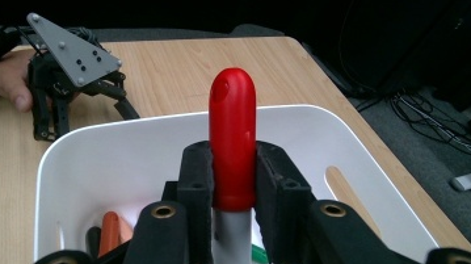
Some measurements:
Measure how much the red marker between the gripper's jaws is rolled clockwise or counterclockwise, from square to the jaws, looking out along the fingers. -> counterclockwise by 2 degrees
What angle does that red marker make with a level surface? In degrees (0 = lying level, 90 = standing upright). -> 40 degrees
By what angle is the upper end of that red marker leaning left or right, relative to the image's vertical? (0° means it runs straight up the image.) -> left by 1 degree
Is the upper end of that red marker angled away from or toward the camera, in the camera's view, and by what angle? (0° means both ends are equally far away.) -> toward by 4 degrees
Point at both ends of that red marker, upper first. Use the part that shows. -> 232,68 and 234,210
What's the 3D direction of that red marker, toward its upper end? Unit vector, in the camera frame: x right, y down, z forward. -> (-0.02, -1.00, -0.03)
